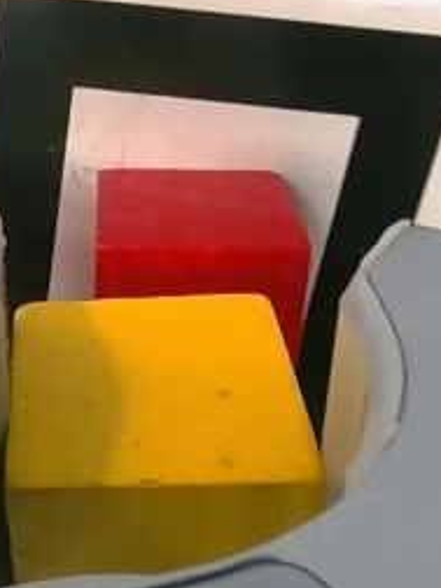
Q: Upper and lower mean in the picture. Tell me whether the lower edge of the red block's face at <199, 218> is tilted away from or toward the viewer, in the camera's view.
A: toward
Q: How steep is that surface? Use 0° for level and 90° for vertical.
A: 87 deg
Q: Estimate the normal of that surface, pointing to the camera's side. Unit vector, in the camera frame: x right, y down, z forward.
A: [0.08, -0.86, -0.50]
